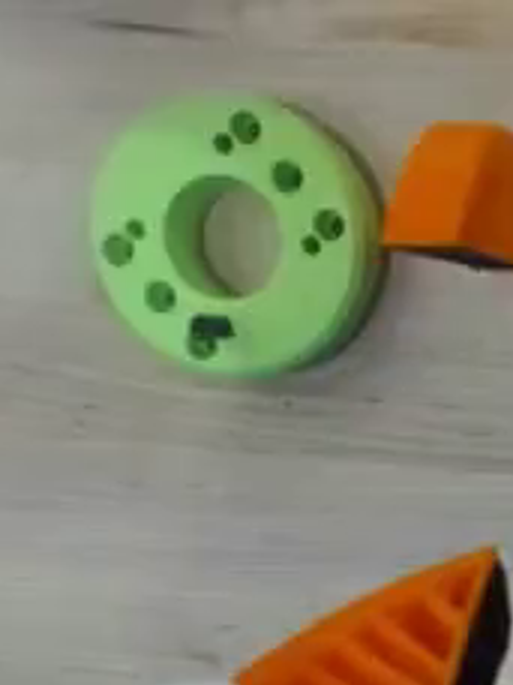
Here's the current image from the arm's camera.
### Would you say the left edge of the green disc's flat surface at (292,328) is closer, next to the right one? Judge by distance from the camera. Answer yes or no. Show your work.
Normal (right, down, forward): x=-0.45, y=0.03, z=-0.90
Result: no

